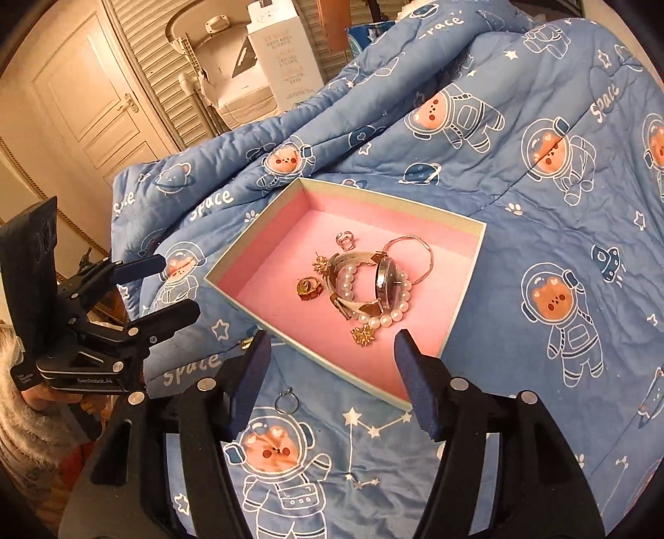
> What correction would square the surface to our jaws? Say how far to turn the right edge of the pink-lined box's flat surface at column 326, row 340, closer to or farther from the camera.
Turn it 14 degrees farther from the camera.
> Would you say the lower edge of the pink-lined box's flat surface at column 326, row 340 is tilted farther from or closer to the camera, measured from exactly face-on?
Closer to the camera.
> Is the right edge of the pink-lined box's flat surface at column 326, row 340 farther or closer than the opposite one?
Closer.
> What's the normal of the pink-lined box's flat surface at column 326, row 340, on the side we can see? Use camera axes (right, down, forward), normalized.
x=-0.23, y=-0.56, z=-0.80
